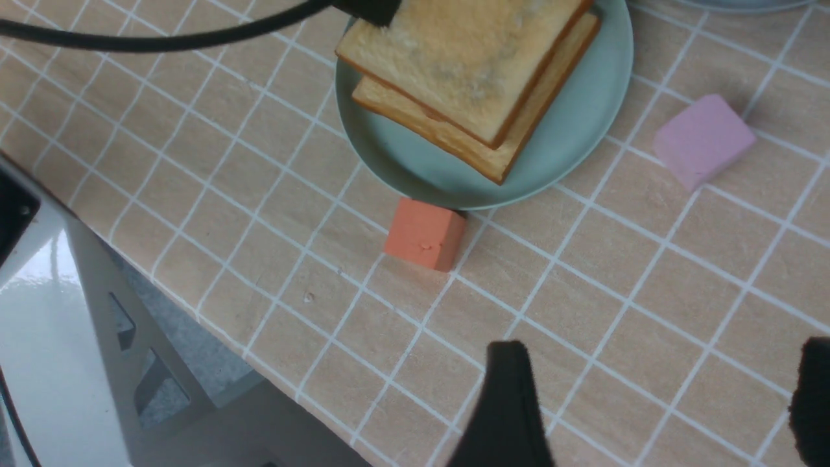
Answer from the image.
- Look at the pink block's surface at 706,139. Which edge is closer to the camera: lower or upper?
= lower
